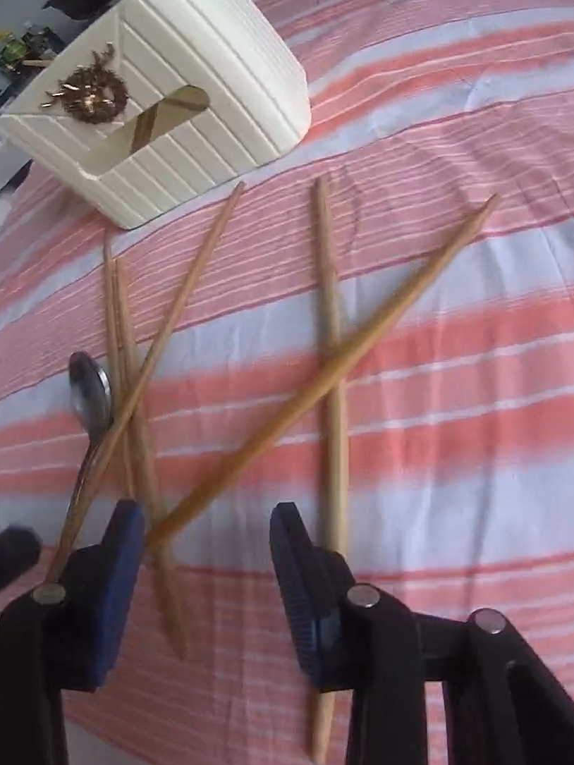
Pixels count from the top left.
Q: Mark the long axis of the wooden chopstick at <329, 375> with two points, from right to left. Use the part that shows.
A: <497, 195> and <145, 546>
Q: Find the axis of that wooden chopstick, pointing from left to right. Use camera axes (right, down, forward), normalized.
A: (0.71, -0.70, -0.05)
